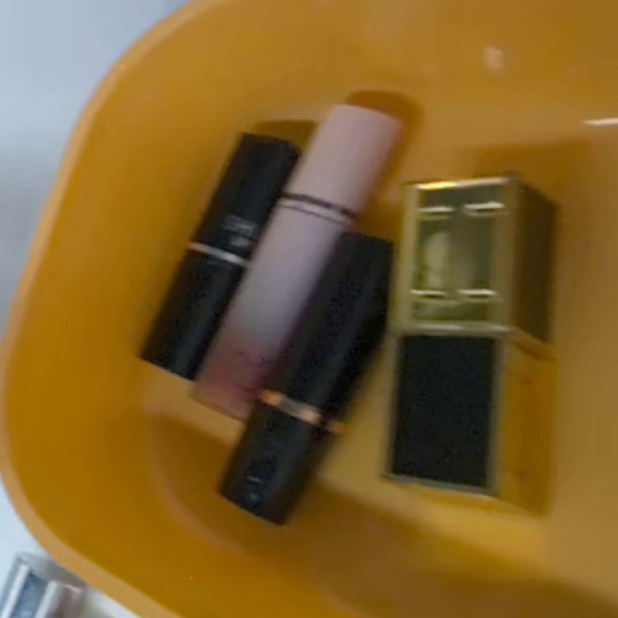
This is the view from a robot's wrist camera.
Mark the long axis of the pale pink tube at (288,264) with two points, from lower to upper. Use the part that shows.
(215,408) and (368,108)
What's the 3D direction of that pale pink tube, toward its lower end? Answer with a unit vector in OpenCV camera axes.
x=-0.41, y=0.91, z=-0.05
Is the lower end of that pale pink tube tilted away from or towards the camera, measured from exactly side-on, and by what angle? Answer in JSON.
{"direction": "towards", "degrees": 5}
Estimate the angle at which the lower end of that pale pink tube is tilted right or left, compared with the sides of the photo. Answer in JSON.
{"direction": "left", "degrees": 27}
